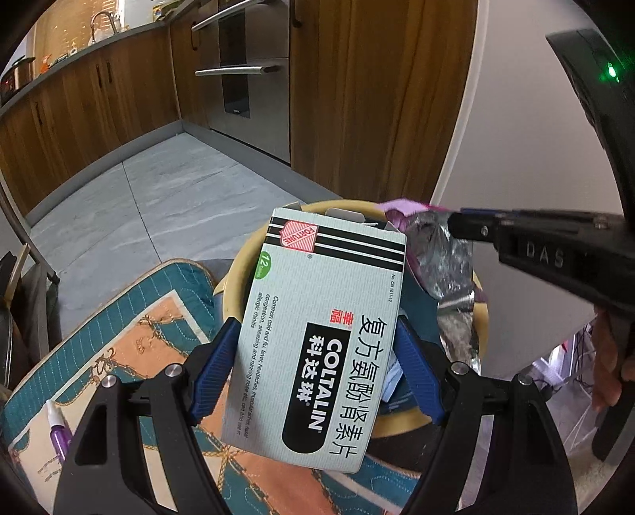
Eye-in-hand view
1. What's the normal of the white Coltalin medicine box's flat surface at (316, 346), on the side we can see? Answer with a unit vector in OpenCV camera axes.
[0.01, -0.32, -0.95]
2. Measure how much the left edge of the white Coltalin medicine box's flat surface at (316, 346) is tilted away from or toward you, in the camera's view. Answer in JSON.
{"direction": "none", "degrees": 0}
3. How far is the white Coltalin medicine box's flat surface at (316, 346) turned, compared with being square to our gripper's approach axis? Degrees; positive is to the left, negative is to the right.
1
